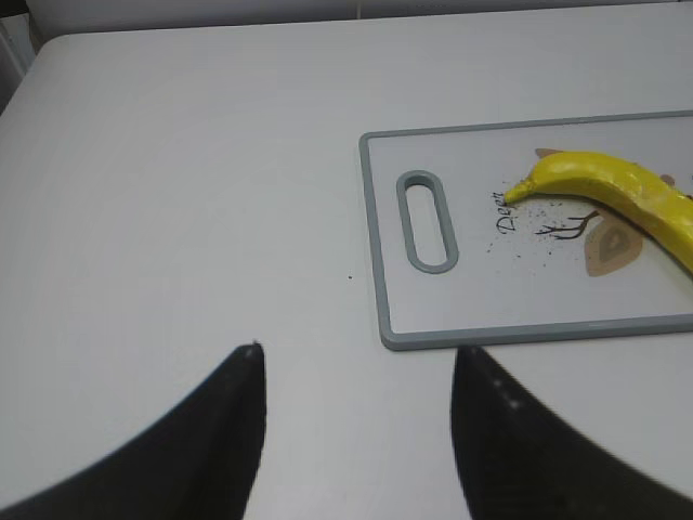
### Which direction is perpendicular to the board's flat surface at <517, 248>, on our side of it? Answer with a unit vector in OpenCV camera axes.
x=-0.04, y=-0.60, z=-0.80

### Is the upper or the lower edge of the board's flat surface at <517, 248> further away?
The upper edge.

